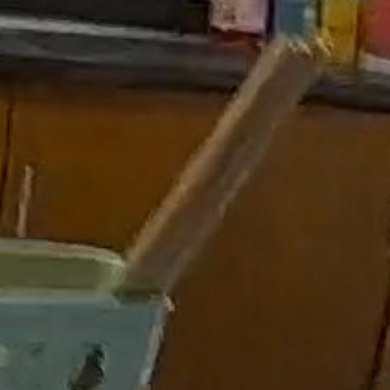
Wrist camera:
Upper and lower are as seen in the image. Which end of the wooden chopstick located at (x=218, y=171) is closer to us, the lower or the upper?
the upper end

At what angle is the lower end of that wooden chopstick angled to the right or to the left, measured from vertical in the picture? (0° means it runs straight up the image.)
to the left by 34°

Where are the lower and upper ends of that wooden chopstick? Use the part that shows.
(x=130, y=299) and (x=301, y=41)

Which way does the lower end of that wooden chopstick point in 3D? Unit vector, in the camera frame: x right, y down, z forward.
(-0.55, 0.77, 0.32)

